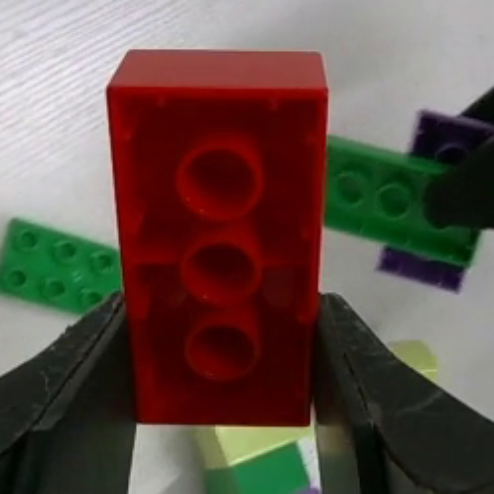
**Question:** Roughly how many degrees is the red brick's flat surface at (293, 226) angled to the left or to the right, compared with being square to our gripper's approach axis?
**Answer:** 2 degrees left

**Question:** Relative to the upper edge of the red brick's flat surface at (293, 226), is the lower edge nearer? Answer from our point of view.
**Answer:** no

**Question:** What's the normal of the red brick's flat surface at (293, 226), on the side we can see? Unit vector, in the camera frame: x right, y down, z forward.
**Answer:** x=-0.04, y=0.52, z=-0.85

